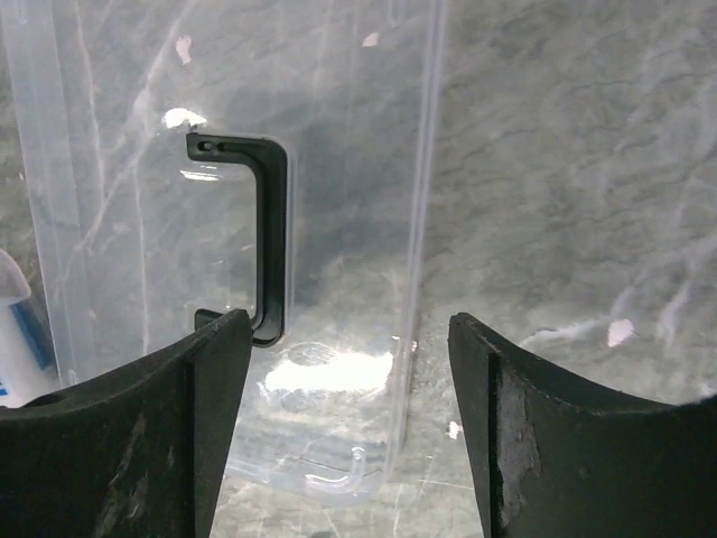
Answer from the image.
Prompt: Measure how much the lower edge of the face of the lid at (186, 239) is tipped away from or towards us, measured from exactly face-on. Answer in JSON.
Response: {"direction": "away", "degrees": 16}

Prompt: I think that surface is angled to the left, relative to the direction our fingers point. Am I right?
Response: Yes.

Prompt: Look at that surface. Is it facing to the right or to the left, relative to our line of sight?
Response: Left.

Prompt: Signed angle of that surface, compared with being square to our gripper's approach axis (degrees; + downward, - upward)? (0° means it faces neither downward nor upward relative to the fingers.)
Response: -34

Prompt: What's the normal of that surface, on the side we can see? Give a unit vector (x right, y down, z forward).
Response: [-0.30, 0.28, -0.91]

